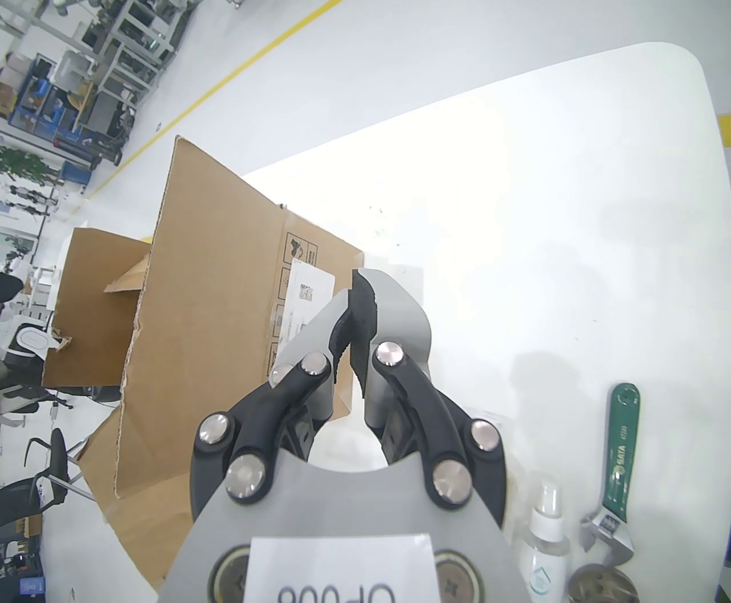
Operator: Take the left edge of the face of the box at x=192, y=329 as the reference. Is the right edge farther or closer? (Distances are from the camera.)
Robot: Farther.
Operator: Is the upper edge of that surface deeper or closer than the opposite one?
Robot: Closer.
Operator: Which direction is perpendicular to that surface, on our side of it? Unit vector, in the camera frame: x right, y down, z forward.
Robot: [0.91, 0.09, -0.40]
